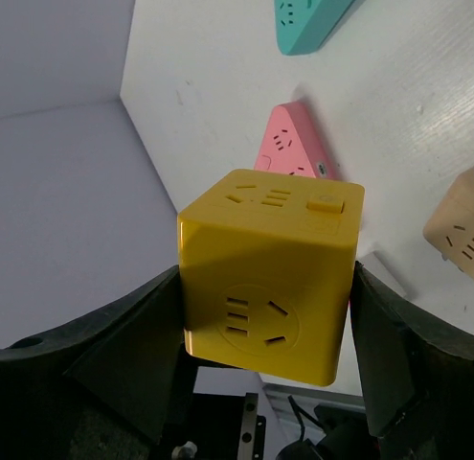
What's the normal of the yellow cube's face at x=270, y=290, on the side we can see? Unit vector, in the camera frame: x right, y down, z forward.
(-0.33, 0.41, -0.85)
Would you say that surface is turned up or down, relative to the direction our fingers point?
up
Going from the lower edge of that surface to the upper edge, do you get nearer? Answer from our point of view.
yes
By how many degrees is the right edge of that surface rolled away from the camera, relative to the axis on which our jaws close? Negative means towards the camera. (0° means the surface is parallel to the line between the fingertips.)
-13
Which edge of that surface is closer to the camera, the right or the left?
the right edge
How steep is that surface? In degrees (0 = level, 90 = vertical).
37°
